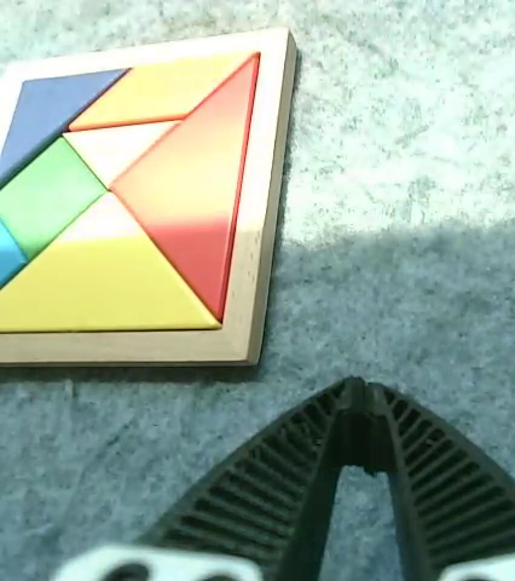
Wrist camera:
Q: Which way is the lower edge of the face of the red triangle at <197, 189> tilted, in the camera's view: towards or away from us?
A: Towards
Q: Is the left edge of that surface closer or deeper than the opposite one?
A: Deeper
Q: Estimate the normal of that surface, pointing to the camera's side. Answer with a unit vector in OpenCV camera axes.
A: [-0.43, -0.31, -0.85]
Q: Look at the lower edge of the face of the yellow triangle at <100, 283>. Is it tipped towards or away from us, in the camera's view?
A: Towards
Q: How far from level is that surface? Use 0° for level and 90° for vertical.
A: 1 deg
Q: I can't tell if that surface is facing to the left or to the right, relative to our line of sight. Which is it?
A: Left
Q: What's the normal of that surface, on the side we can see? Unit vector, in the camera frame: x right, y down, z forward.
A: [-0.43, -0.30, -0.85]
